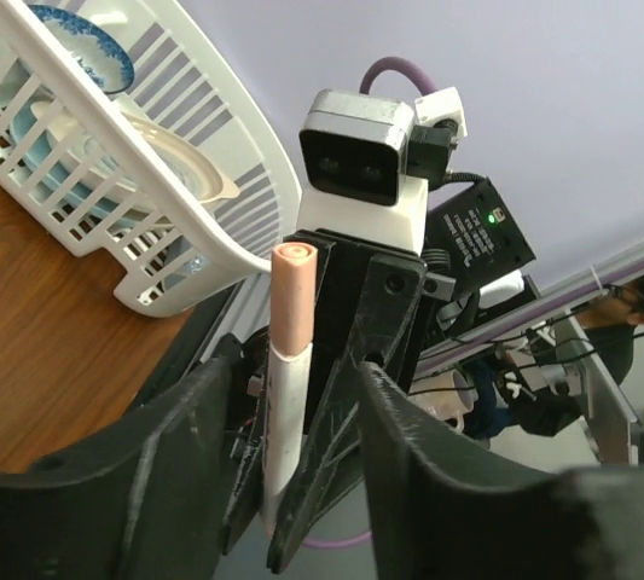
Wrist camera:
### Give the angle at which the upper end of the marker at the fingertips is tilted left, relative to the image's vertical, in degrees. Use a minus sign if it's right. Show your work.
Ends: upper x=297, y=243; lower x=274, y=536
Result: -4

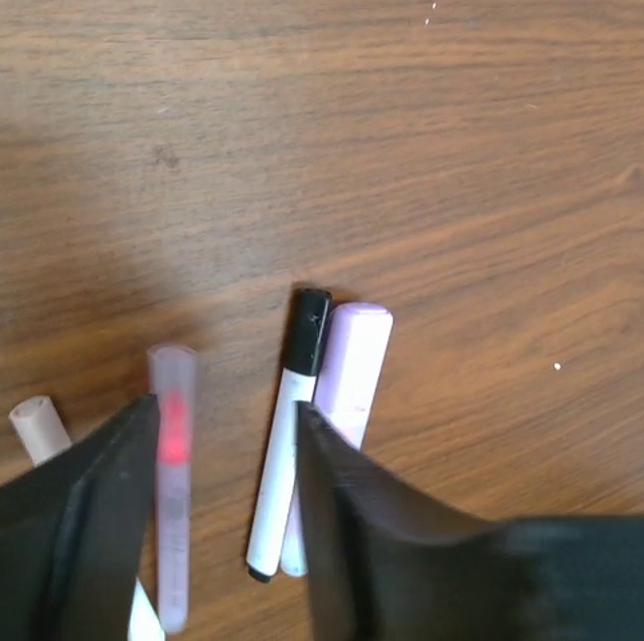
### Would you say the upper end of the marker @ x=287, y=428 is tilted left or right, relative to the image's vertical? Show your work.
Ends: upper x=314, y=288; lower x=256, y=580
Result: right

